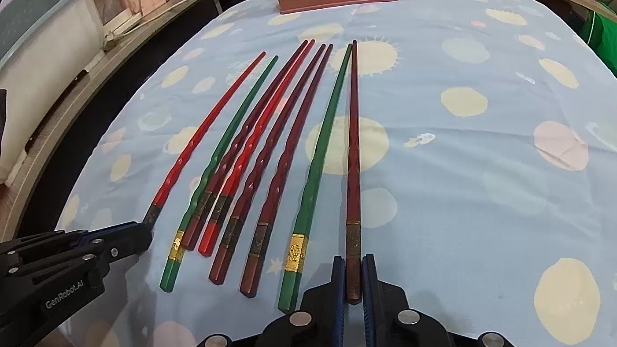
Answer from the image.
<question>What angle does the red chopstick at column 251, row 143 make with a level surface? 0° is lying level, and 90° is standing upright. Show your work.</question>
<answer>Ends: upper column 313, row 39; lower column 203, row 255
Axis, lower to upper (right, down, forward): [0.27, -0.80, 0.53]
Up: [-0.26, -0.59, -0.76]
Result: 0 degrees</answer>
